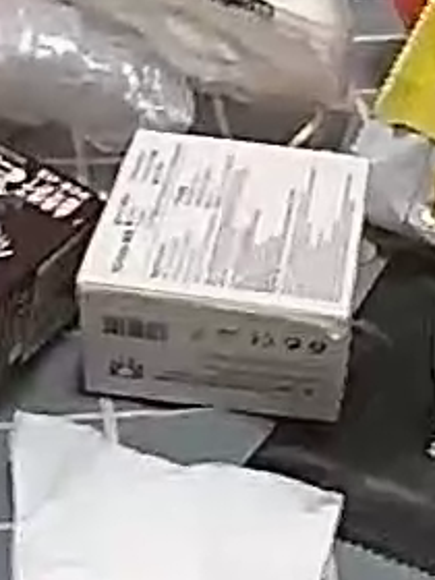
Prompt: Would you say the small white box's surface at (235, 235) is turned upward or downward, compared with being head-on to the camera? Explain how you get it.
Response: Normal (right, down, forward): [0.03, -0.75, -0.66]
Result: Up.

